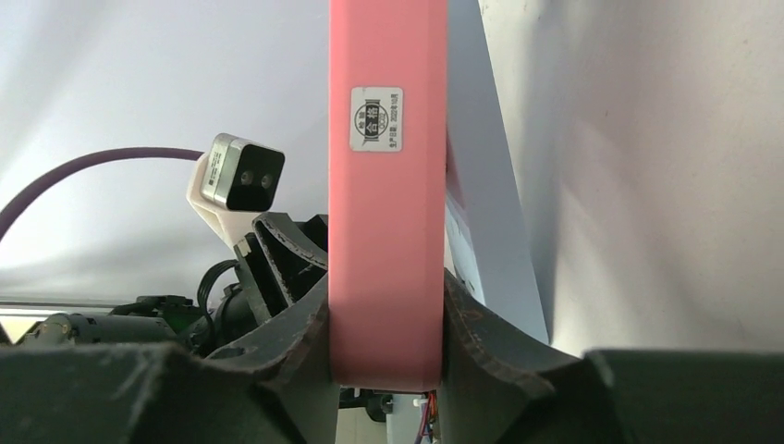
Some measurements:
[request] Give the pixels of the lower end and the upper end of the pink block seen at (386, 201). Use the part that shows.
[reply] (384, 392) and (389, 0)
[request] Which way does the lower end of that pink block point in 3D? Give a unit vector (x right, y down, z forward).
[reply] [-0.01, 1.00, 0.07]
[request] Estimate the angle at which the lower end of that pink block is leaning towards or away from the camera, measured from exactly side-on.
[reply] 1 degree away from the camera
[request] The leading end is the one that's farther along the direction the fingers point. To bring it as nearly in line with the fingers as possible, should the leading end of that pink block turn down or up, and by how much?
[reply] turn it 44 degrees down
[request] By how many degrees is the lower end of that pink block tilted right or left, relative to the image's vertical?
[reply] 1 degree left
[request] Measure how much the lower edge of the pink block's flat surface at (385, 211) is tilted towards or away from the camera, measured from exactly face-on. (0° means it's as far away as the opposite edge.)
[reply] 2 degrees away from the camera
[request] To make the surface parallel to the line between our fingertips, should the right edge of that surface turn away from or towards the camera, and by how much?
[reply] turn it 3 degrees away from the camera
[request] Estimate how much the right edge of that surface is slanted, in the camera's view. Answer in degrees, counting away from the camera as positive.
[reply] -4
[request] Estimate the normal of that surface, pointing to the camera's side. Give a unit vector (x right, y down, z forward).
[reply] [-0.05, 0.07, -1.00]
